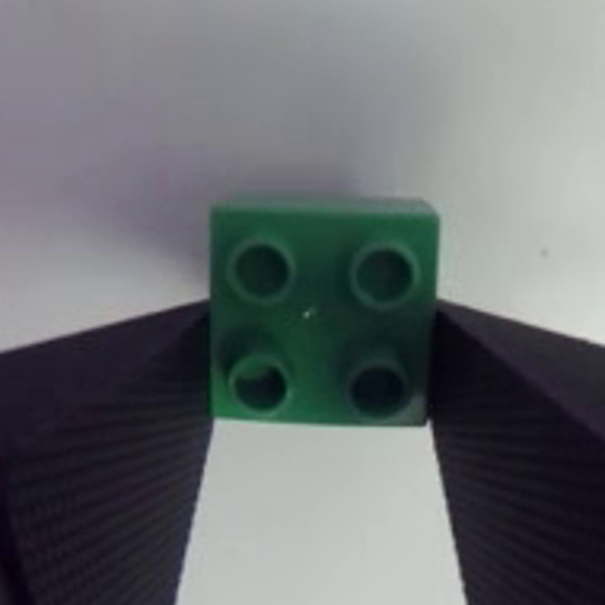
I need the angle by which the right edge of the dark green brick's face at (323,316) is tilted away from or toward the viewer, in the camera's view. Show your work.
Normal (right, down, forward): [-0.06, 0.29, -0.95]
Result: Toward by 2 degrees.

